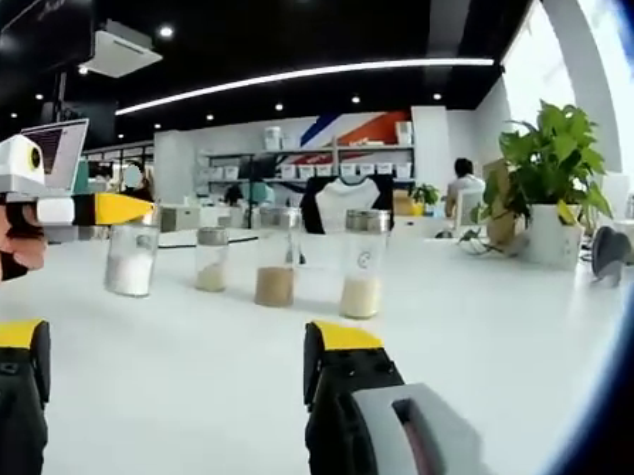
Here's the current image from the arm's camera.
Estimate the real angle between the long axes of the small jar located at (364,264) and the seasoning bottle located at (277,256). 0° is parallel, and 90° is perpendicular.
1°.
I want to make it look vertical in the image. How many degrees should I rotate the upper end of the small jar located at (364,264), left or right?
Turn it left by 6°.
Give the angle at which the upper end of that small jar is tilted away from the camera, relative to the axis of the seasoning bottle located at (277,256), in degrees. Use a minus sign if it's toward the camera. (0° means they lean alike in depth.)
-1
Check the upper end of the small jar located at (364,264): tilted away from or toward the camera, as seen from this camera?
Toward.
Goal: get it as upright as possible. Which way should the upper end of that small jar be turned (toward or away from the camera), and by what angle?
Turn it toward the camera by 1°.
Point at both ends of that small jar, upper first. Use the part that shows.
(368,210) and (357,318)
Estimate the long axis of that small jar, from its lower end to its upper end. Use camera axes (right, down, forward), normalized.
x=0.04, y=-0.99, z=-0.10
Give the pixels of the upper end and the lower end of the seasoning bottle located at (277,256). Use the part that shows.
(280,207) and (273,306)
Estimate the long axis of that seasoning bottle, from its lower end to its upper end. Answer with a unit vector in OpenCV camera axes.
x=0.05, y=-0.99, z=-0.10
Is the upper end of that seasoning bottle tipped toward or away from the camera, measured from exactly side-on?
Toward.
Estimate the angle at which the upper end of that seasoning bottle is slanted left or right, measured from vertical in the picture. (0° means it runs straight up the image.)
Right by 4°.
